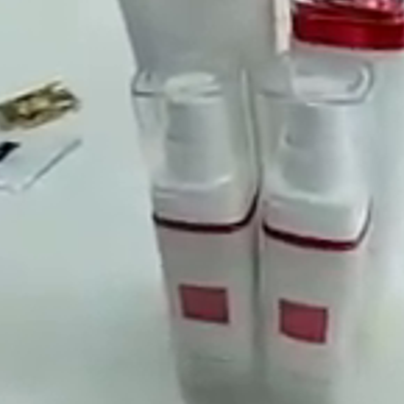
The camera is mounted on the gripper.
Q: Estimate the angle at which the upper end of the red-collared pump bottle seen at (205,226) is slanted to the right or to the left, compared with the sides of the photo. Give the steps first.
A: Ends: upper (187,68); lower (213,384)
Result: 5 deg left.
